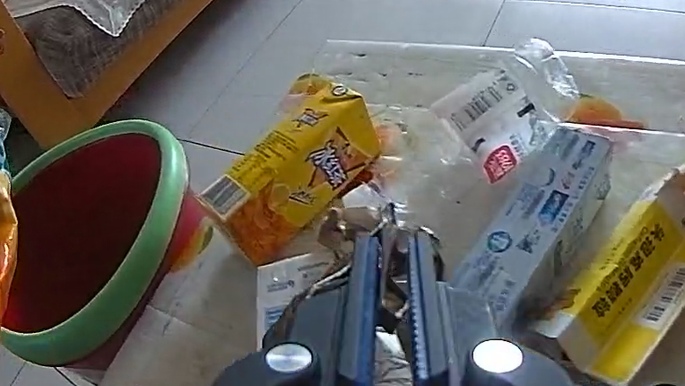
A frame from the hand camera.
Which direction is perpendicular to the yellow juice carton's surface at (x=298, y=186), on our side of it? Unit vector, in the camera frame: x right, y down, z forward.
[0.66, 0.40, -0.64]
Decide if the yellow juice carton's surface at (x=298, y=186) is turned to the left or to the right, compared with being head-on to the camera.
right
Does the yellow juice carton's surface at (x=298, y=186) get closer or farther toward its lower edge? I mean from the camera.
farther
